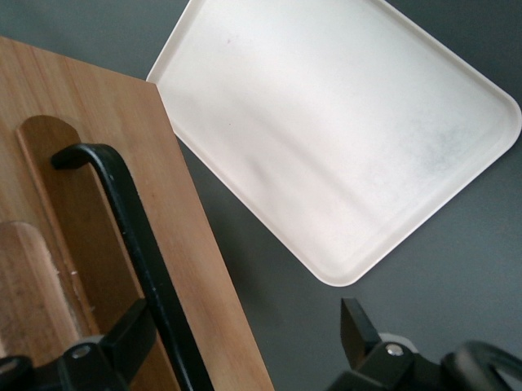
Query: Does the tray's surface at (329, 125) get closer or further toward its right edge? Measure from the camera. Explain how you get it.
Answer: Normal (right, down, forward): x=-0.39, y=0.15, z=-0.91
Result: Closer.
